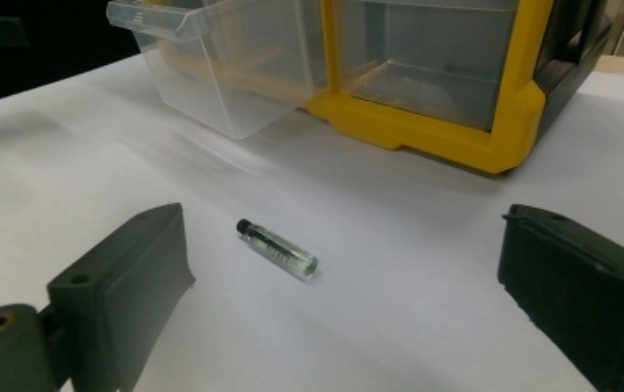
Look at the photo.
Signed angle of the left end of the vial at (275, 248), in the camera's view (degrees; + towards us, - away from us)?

-36

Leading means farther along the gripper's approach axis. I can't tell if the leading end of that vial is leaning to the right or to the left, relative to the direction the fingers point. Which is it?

Left

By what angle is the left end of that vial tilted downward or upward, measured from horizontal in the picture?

Up by 33°

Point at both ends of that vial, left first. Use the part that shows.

(237, 223) and (314, 272)

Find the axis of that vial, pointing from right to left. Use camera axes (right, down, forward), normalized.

(-0.75, -0.36, 0.56)

